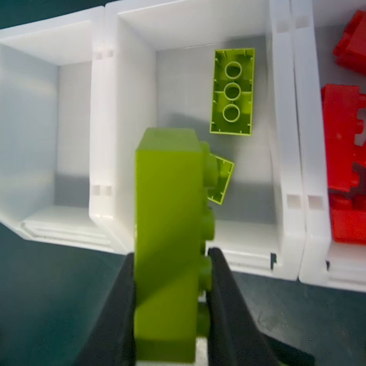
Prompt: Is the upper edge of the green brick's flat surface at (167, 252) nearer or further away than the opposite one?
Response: Nearer

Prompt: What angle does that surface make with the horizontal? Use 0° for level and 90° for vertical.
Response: 20°

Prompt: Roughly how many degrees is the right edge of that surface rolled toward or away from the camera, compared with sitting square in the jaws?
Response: Toward the camera by 3°

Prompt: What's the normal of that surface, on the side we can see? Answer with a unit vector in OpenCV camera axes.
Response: x=0.04, y=0.28, z=-0.96

